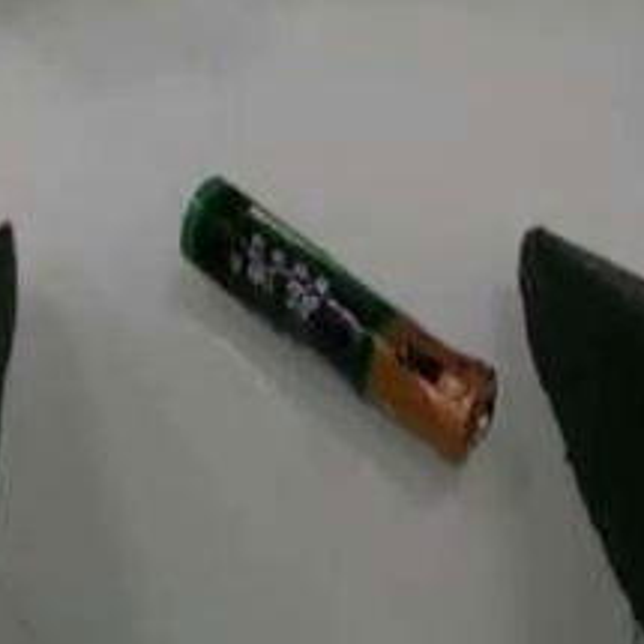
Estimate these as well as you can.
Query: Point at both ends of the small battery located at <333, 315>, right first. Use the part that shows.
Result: <484, 434> and <188, 203>
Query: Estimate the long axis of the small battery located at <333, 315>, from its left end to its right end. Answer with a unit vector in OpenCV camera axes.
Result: (0.82, 0.49, -0.30)
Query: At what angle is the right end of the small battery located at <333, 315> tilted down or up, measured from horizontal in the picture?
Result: 38 degrees down.
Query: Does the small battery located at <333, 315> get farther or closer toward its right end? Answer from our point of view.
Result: Closer.
